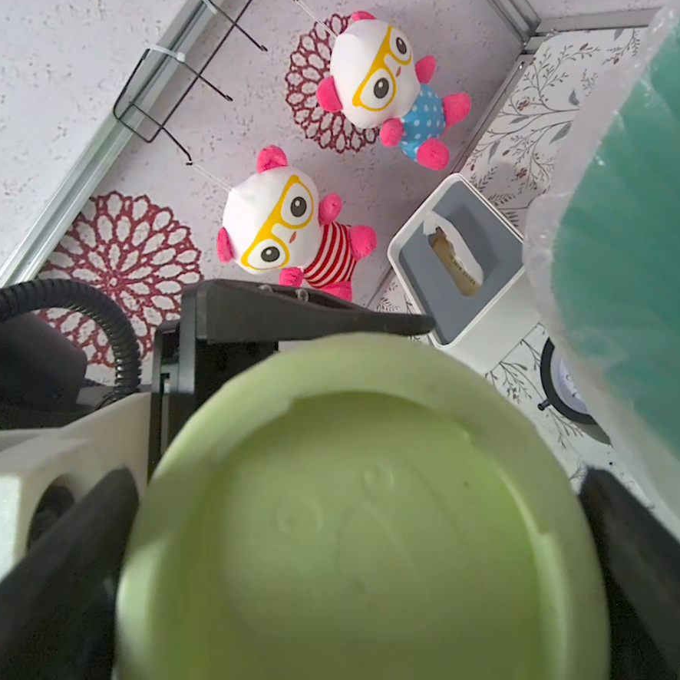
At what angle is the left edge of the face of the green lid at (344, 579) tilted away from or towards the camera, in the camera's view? away from the camera by 3 degrees
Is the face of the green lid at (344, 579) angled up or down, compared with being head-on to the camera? down
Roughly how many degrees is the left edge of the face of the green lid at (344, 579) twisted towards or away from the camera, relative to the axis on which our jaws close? away from the camera by 1 degree
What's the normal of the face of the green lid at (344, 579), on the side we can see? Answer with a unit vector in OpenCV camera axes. [-0.06, 0.11, -0.99]
